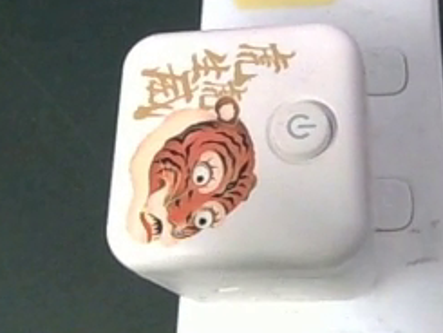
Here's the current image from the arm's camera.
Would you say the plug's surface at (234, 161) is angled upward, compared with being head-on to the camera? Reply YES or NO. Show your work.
Normal (right, down, forward): x=-0.22, y=-0.29, z=-0.93
Result: YES
